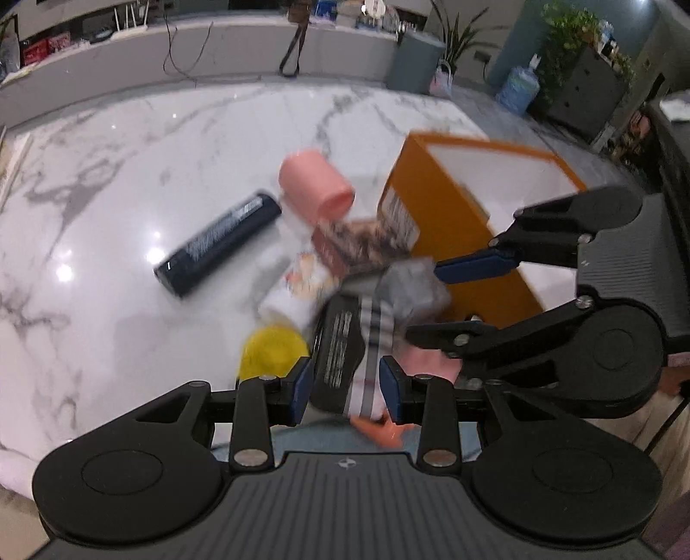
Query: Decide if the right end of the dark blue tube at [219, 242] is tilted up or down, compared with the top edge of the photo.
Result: up
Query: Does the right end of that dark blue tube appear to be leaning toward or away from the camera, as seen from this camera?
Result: away
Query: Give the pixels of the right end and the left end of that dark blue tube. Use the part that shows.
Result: [275, 199] and [164, 288]
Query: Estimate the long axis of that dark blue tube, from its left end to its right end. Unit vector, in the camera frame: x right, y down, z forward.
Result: x=0.54, y=-0.62, z=0.57
